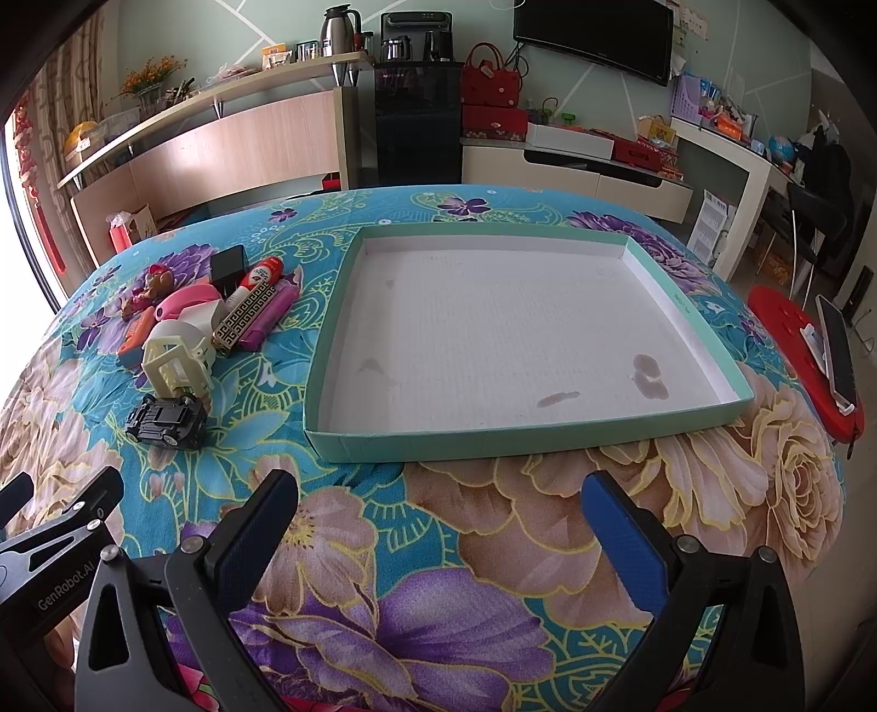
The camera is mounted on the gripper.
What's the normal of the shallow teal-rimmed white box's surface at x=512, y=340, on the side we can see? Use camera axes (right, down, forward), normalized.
(0.00, -0.70, -0.72)

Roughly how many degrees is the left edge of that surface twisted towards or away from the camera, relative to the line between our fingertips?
1° away.

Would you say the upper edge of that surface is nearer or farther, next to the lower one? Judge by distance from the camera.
Farther.

